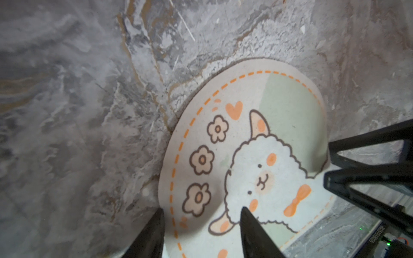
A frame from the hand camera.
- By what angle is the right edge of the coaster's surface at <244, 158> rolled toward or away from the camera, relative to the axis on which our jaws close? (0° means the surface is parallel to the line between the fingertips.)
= away by 23°
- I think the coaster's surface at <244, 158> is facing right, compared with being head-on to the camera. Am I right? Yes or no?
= yes
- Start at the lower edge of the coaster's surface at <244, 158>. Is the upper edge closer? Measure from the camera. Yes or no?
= yes
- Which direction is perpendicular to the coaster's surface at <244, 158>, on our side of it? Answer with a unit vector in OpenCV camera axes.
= x=0.40, y=0.14, z=-0.90
